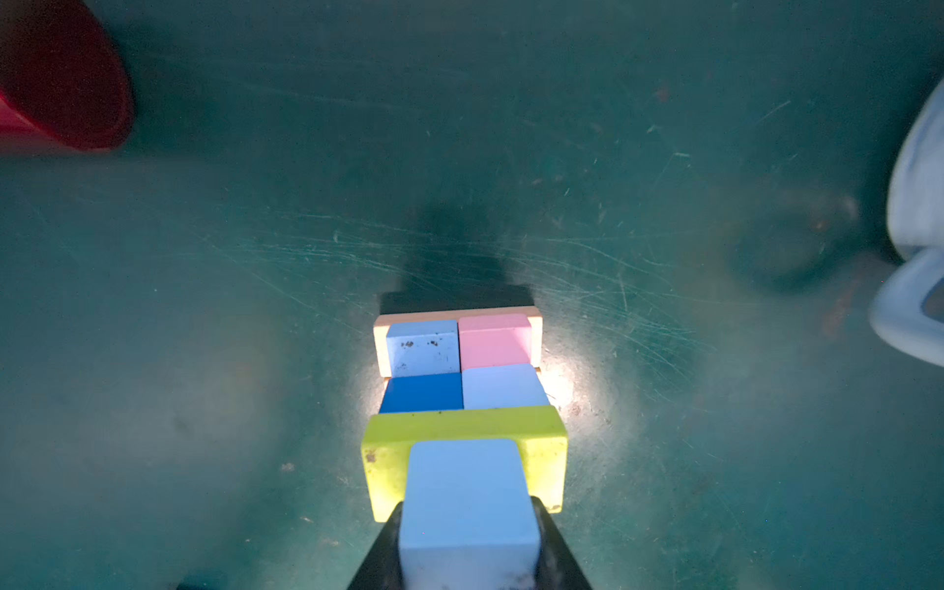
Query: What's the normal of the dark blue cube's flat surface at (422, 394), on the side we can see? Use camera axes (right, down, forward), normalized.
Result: [-0.06, -0.95, -0.29]
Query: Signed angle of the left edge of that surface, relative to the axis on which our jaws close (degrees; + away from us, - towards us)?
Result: 4
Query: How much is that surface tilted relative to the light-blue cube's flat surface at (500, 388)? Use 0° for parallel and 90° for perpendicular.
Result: 3°
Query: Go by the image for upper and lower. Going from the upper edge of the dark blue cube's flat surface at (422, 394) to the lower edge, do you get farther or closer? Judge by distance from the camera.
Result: closer
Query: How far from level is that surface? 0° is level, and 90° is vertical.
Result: 89°
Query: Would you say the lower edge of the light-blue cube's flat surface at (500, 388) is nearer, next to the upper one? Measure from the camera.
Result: yes
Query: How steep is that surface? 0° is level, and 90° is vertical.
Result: 88°
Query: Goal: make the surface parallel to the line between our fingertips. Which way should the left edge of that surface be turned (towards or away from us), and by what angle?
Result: turn it towards us by 3°
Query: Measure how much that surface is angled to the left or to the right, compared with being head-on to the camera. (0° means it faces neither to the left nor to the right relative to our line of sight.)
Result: 0°
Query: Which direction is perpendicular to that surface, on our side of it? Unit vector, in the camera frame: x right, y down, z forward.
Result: [-0.04, -0.94, -0.34]
